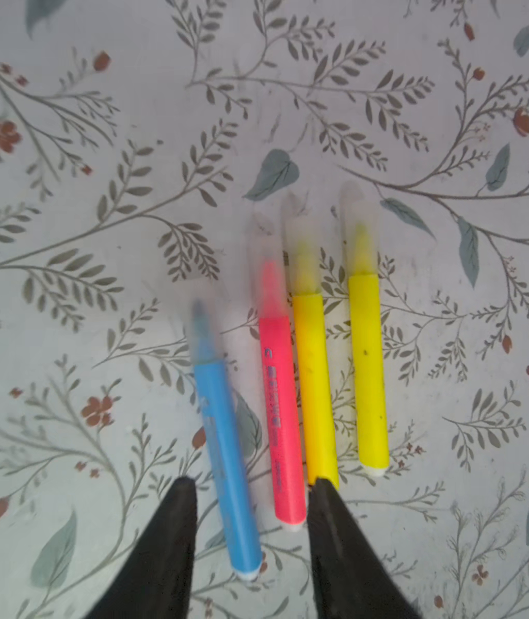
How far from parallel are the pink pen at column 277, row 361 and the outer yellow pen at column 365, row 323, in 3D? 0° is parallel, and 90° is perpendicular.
4 degrees
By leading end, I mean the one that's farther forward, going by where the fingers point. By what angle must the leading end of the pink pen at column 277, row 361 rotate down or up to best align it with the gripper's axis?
turn it 63 degrees down
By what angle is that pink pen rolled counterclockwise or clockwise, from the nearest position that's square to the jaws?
6 degrees counterclockwise
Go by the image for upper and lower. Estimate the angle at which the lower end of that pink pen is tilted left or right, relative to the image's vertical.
6 degrees right
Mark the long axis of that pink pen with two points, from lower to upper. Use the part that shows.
column 293, row 529 and column 263, row 215
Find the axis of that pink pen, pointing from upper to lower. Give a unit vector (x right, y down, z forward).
x=0.10, y=0.99, z=0.03
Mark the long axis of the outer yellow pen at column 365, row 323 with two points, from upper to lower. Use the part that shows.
column 357, row 180 and column 374, row 475
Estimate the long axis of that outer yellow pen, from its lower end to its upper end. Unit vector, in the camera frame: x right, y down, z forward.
x=-0.05, y=-1.00, z=0.01
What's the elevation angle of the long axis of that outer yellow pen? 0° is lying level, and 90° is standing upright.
4 degrees
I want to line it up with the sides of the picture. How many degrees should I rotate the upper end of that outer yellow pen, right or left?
turn it 3 degrees right
